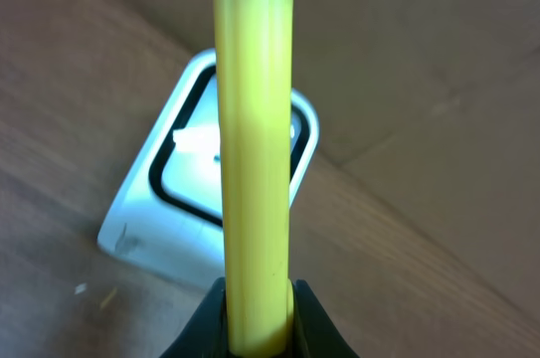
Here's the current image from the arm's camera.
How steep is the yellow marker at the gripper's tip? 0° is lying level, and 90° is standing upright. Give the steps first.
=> Ends: upper x=254, y=0; lower x=256, y=356
Axis, lower to upper (right, down, forward): [0.00, -0.98, -0.21]
Up: [0.48, -0.34, -0.81]
Result: 30°.
